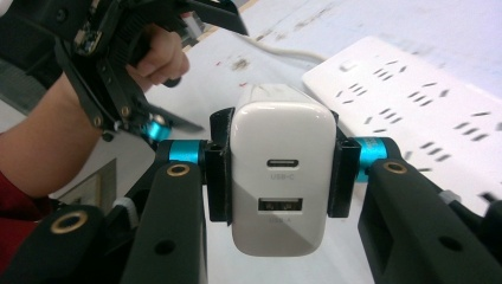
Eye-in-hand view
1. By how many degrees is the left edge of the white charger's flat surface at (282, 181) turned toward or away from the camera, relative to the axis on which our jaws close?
3 degrees away from the camera
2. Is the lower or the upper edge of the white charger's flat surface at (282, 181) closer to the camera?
the upper edge
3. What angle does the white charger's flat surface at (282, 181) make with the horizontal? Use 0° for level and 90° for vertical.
58 degrees
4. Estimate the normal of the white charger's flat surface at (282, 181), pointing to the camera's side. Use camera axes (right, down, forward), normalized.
x=-0.04, y=0.26, z=-0.97
